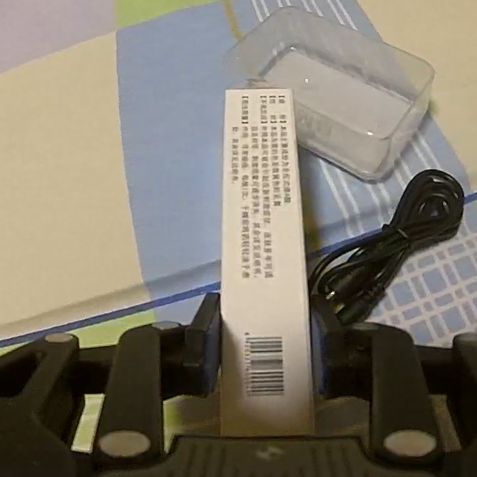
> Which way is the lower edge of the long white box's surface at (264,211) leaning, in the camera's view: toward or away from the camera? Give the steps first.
Normal (right, down, forward): (-0.03, -0.45, -0.89)
Result: toward the camera
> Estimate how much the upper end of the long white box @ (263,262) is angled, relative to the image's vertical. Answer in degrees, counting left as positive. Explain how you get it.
Ends: upper (256,88); lower (270,436)
Result: 2
